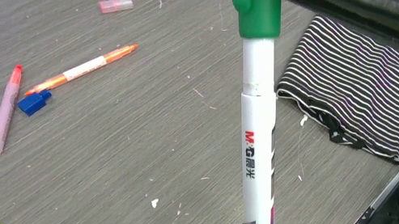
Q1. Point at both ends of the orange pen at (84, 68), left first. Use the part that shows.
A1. (25, 94) and (138, 45)

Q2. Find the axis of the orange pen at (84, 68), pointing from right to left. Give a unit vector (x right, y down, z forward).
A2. [-0.80, 0.46, -0.38]

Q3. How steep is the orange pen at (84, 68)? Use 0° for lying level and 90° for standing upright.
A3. 0 degrees

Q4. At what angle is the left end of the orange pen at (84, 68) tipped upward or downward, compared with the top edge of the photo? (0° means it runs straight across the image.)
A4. 23 degrees downward

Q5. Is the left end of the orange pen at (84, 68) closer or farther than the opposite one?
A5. closer

